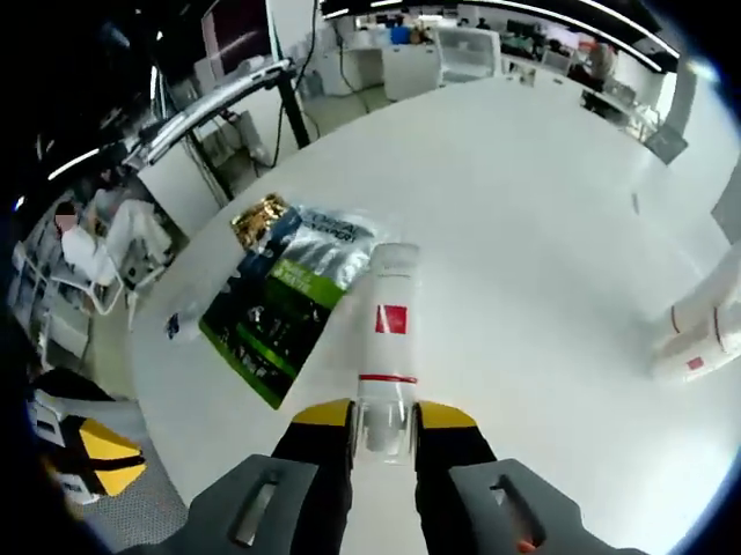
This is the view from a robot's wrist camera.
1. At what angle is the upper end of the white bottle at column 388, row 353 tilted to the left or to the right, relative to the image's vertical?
to the right by 3 degrees
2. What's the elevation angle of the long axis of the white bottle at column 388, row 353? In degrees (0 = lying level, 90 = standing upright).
3 degrees
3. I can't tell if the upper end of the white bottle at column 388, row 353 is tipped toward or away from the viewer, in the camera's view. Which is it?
away from the viewer
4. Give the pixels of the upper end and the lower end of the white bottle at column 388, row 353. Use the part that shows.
column 394, row 243 and column 381, row 461
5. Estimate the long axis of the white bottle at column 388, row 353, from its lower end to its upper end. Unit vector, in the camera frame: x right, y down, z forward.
(0.09, -0.82, 0.56)
